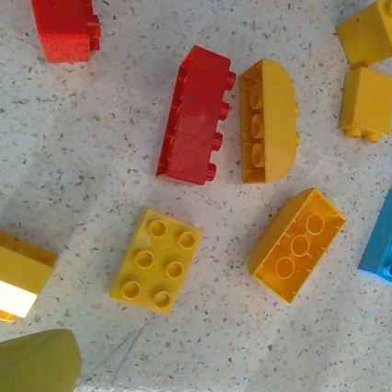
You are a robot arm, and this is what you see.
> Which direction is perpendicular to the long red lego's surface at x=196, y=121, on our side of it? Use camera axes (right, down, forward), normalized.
(0.24, 0.01, -0.97)
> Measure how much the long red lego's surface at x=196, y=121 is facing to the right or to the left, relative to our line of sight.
14 degrees right
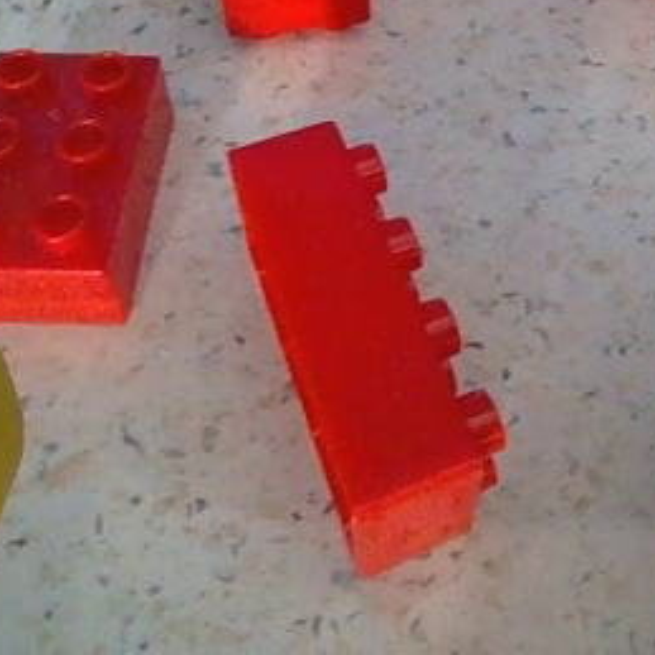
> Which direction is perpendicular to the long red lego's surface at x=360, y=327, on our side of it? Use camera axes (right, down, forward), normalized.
(-0.11, -0.42, -0.90)
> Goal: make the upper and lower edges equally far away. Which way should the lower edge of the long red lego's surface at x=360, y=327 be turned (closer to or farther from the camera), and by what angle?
Turn it 25 degrees farther from the camera
